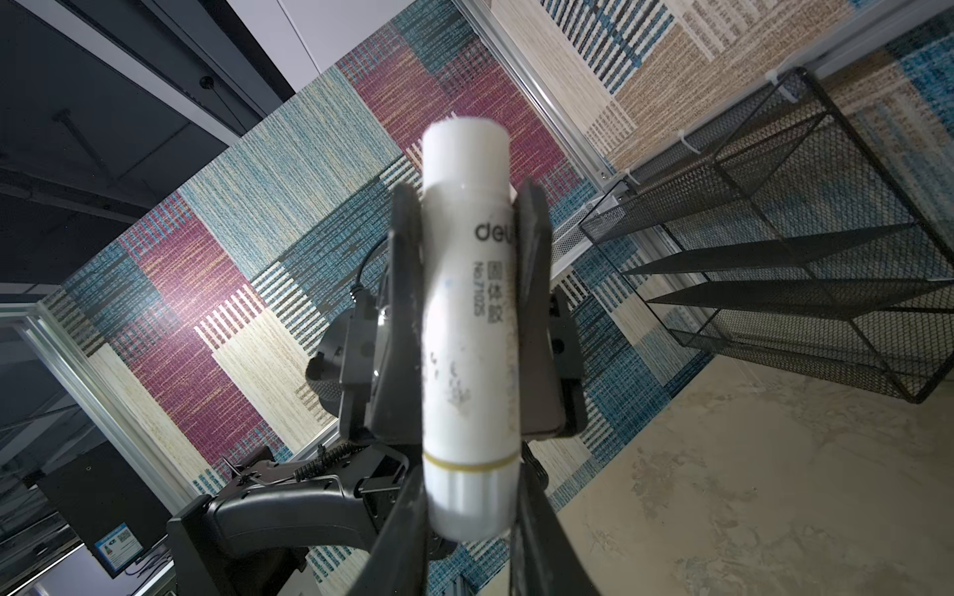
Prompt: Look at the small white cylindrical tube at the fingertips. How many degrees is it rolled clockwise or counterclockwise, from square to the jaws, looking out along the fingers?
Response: 0°.

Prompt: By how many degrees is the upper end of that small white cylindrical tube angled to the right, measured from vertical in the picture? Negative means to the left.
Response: 0

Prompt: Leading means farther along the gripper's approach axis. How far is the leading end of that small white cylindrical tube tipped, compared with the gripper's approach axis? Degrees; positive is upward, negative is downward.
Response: 62

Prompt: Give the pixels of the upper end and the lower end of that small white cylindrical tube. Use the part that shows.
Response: (466, 118) and (469, 540)

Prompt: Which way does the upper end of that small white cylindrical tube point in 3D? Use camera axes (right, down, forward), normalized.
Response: [-0.01, -1.00, 0.02]

